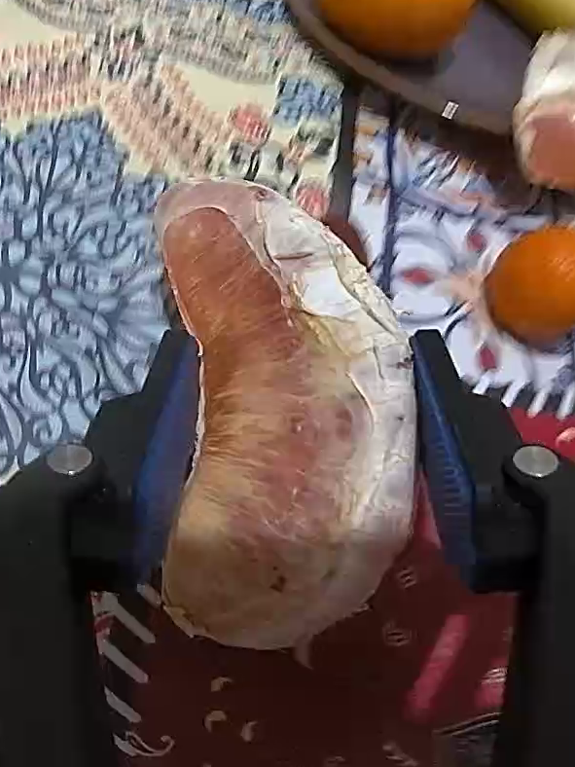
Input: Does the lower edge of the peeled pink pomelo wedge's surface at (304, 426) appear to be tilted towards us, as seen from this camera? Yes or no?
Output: yes
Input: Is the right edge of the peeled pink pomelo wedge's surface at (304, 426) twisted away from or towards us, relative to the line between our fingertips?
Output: towards
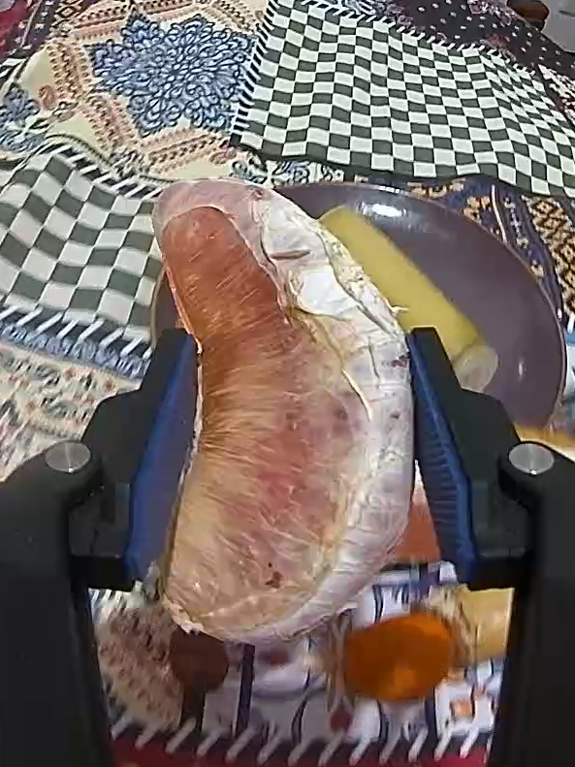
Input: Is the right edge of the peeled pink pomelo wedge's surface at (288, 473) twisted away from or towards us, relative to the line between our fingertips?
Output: towards
